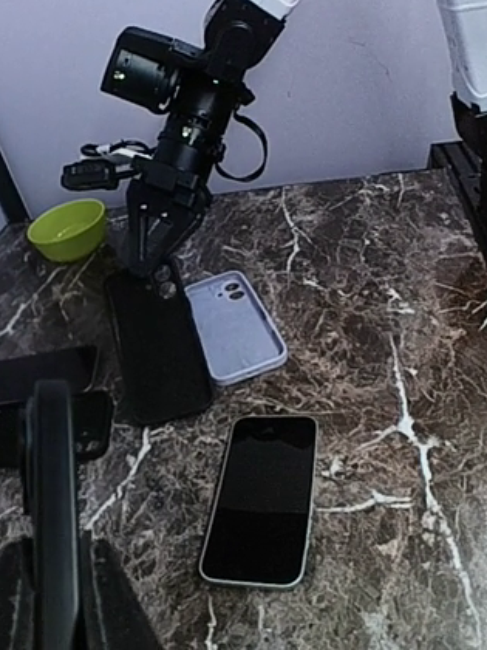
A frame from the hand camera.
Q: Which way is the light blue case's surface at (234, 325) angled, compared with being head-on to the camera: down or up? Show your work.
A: Normal (right, down, forward): (-0.16, -0.75, -0.65)
Result: Up.
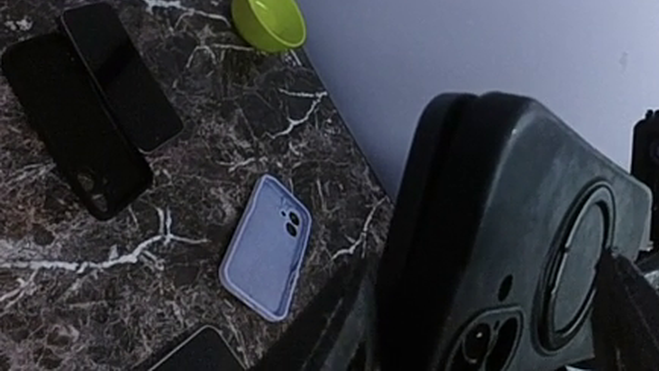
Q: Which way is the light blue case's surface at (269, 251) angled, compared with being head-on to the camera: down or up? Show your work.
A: Normal (right, down, forward): (0.74, -0.41, -0.53)
Result: Up.
